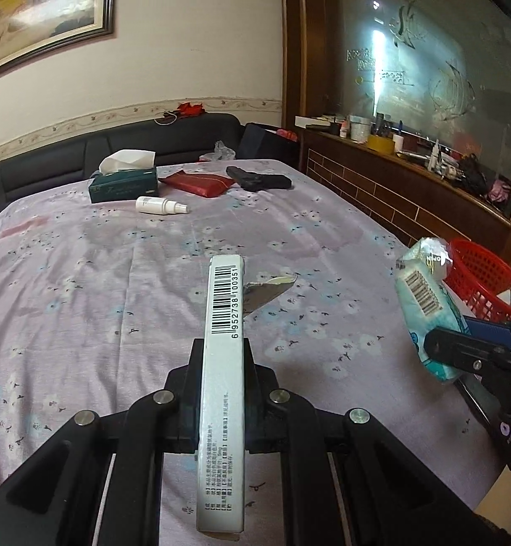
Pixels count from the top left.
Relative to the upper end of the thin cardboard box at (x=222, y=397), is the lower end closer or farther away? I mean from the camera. closer
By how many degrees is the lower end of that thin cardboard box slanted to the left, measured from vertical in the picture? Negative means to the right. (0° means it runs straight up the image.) 2
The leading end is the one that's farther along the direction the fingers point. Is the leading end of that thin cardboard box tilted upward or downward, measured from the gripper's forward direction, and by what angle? 34° upward
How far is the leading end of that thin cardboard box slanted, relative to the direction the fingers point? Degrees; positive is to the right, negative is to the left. 2
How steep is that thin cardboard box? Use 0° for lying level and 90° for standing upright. 10°
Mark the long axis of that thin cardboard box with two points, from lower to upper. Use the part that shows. (x=216, y=535) and (x=226, y=254)
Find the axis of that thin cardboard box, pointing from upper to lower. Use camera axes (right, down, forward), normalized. (0.05, 0.74, -0.67)
